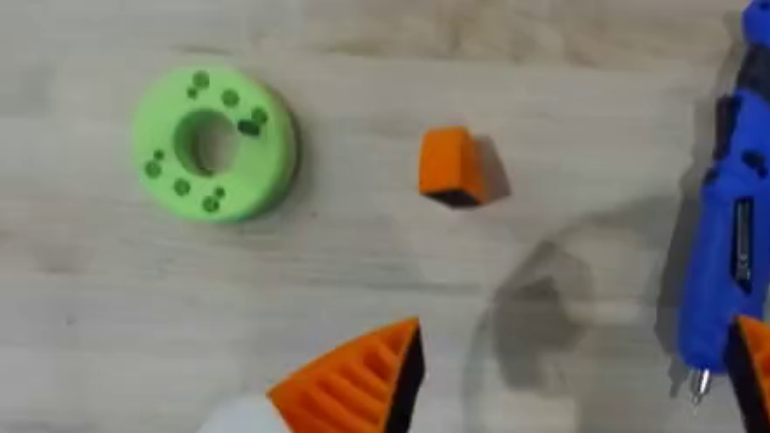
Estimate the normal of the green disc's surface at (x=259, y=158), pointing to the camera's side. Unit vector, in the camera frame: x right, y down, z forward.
[-0.29, -0.06, -0.96]
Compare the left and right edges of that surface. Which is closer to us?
Right.
